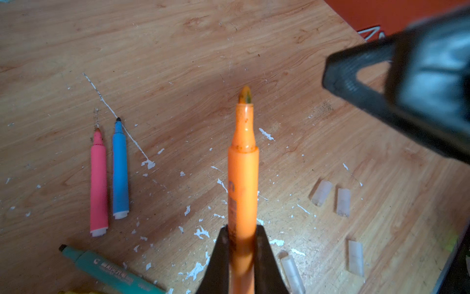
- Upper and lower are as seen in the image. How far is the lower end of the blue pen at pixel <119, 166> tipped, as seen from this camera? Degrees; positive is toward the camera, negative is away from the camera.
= 19
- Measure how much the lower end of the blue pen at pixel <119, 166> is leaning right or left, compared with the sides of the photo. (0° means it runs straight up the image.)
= right by 2°
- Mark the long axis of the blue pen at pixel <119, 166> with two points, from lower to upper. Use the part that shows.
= <121, 218> and <118, 117>
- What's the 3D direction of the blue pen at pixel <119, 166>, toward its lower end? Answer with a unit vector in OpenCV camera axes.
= (0.26, 0.92, -0.30)
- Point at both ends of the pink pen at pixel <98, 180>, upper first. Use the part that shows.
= <98, 128> and <98, 236>
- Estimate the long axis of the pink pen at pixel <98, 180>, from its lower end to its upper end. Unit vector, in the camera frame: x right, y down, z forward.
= (-0.28, -0.91, 0.31)
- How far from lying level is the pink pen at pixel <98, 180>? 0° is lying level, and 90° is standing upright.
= 1°
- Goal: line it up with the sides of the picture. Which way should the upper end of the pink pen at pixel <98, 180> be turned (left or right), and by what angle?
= 0°
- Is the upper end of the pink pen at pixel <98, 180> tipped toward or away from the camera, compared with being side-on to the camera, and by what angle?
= away from the camera by 17°
